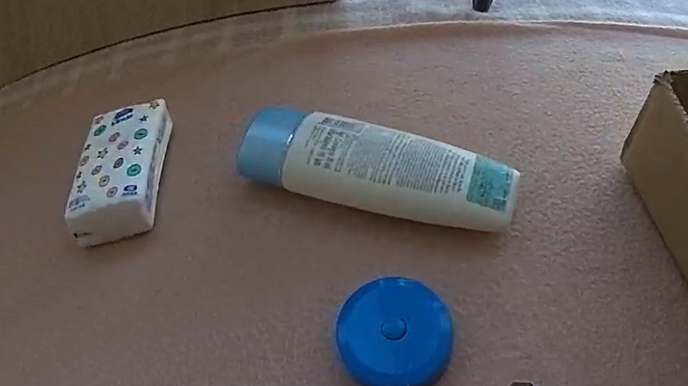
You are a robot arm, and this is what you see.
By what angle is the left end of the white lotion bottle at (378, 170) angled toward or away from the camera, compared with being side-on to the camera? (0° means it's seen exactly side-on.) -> 13° away
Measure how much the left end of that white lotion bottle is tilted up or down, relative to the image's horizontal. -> 14° up
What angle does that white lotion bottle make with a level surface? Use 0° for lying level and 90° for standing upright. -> 3°
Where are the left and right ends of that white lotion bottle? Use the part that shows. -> (242, 137) and (515, 205)
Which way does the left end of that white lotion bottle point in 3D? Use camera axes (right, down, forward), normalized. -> x=-0.94, y=-0.24, z=0.26
